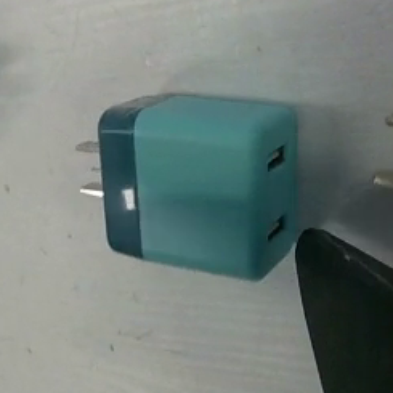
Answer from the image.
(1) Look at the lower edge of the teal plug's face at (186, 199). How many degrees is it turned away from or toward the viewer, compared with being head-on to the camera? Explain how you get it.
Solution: Normal (right, down, forward): x=-0.47, y=0.27, z=-0.84
Result: away by 18 deg
